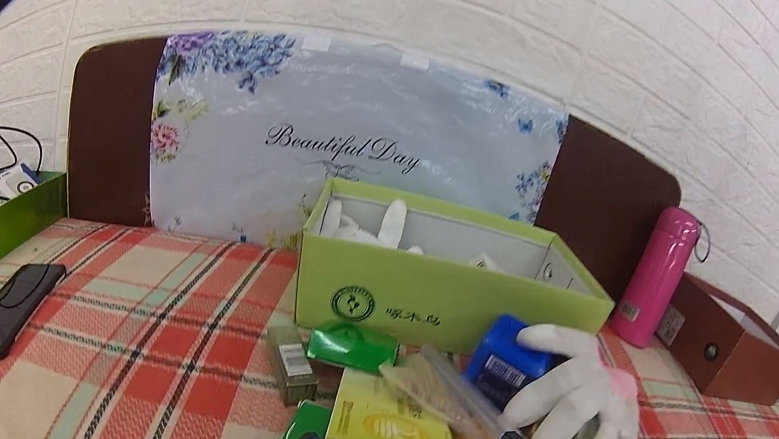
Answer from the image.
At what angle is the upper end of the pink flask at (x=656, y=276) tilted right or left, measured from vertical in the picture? Right by 26 degrees
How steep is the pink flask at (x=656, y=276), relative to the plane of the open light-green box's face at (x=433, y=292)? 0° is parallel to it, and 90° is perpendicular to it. 12 degrees
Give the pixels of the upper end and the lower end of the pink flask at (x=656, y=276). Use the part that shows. (x=685, y=211) and (x=622, y=339)
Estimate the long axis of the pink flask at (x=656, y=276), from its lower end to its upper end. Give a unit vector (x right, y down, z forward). [0.34, -0.93, -0.14]
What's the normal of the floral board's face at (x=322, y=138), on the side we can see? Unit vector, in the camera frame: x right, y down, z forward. [0.01, 0.31, -0.95]
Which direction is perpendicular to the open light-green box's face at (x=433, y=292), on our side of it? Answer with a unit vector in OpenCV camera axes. [0.00, 0.37, -0.93]
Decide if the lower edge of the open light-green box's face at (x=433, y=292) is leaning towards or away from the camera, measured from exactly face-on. Away
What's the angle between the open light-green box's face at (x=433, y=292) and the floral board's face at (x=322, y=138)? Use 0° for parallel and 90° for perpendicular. 4 degrees
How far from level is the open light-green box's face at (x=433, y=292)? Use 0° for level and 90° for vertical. 88 degrees
